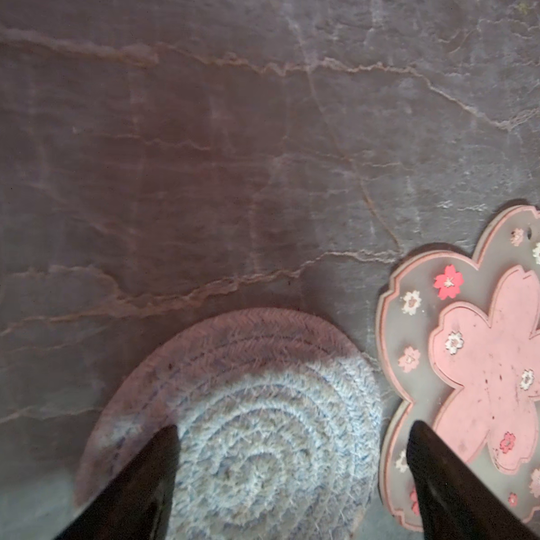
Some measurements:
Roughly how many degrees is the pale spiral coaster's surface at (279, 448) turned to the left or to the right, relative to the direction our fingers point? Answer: To the right by 22 degrees.
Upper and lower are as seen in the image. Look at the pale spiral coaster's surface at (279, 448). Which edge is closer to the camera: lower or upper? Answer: The upper edge.
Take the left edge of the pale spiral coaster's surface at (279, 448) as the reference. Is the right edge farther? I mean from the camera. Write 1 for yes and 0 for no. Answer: 1
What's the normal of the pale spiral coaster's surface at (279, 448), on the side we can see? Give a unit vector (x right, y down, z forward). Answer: [0.27, 0.07, -0.96]
